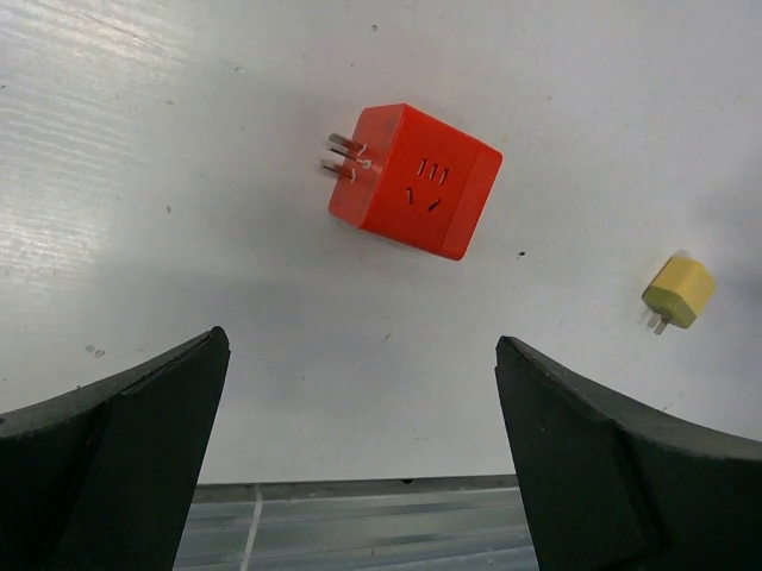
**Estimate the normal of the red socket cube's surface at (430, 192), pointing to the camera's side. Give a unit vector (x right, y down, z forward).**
[0.36, 0.29, -0.89]

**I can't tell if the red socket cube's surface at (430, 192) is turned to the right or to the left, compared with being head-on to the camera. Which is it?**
right

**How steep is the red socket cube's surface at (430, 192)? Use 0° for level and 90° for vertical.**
1°

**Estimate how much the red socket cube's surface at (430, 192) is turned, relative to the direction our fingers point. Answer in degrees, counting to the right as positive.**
25

